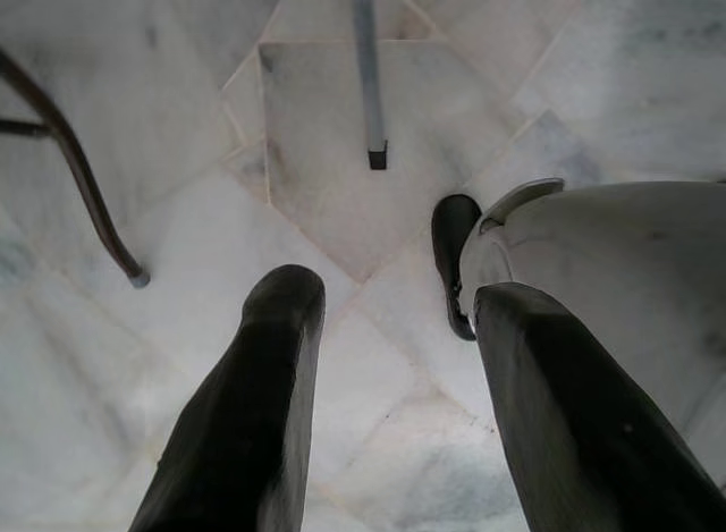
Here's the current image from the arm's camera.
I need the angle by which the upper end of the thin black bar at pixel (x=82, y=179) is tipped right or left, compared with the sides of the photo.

Left by 27°

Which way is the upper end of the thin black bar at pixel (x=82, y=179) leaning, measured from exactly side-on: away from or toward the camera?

Toward the camera

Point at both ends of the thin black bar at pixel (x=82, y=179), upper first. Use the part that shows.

(x=14, y=46) and (x=137, y=289)

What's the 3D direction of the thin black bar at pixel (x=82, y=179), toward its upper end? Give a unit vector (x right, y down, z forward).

x=-0.04, y=-0.75, z=-0.66

